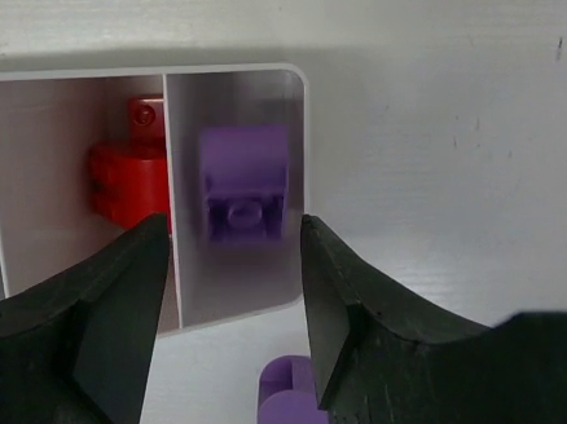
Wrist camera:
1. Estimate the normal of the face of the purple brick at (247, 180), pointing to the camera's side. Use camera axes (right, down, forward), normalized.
[0.20, 0.31, -0.93]
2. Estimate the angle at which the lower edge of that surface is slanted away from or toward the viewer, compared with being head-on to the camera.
15° away from the viewer
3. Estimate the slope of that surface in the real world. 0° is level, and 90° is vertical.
11°
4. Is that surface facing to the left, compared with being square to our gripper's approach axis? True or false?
false
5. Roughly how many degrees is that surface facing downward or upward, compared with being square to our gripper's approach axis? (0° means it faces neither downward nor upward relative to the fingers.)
37° upward
